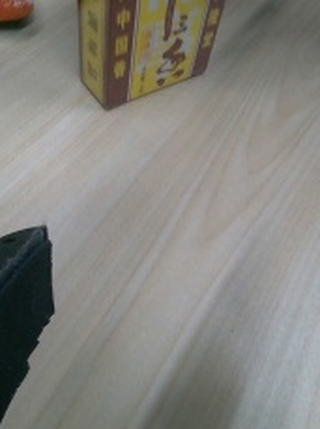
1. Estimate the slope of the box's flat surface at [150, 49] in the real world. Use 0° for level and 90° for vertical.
84°
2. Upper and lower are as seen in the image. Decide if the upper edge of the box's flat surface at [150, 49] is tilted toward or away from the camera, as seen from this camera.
Toward
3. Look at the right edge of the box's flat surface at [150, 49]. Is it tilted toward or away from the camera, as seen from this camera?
Away
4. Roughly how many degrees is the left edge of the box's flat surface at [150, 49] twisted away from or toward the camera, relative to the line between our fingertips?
36° toward
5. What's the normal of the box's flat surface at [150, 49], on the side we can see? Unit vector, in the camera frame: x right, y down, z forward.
(0.58, 0.69, -0.44)
